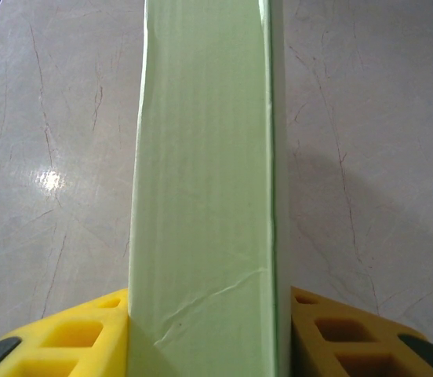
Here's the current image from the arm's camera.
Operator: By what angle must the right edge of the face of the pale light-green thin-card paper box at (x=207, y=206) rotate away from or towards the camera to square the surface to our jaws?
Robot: turn it away from the camera by 4 degrees
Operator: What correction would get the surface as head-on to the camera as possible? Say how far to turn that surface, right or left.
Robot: turn it right by 4 degrees
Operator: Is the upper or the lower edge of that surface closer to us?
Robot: lower
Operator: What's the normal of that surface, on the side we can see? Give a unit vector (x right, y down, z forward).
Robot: [-0.05, -0.22, -0.97]
